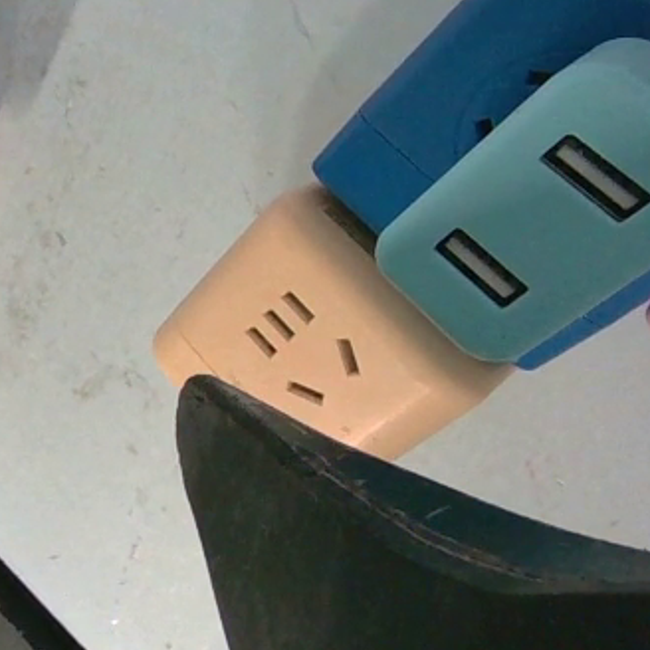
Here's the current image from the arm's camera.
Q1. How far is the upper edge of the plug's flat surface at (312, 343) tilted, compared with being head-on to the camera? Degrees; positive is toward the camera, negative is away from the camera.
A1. 16

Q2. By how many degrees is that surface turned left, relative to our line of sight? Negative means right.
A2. 27

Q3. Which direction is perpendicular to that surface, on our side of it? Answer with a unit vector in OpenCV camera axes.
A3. (-0.42, 0.24, -0.88)

